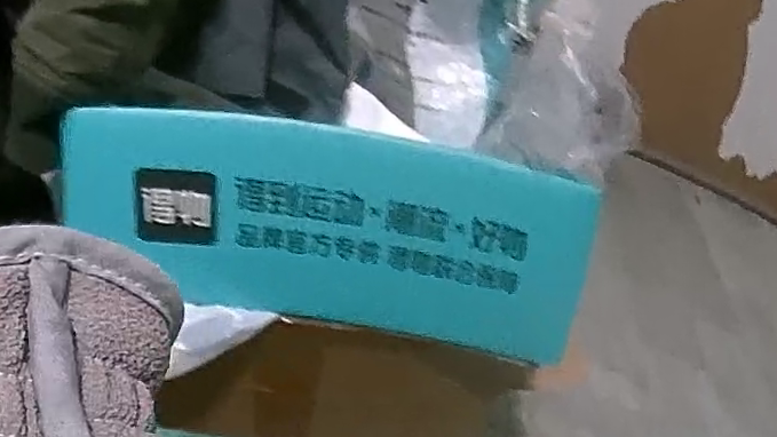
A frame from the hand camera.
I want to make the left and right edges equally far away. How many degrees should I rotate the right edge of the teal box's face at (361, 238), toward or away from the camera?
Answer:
turn it toward the camera by 5°
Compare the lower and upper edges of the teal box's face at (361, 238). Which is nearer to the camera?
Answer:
upper
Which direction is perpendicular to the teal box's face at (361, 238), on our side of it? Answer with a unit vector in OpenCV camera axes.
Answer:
(0.12, 0.29, -0.95)
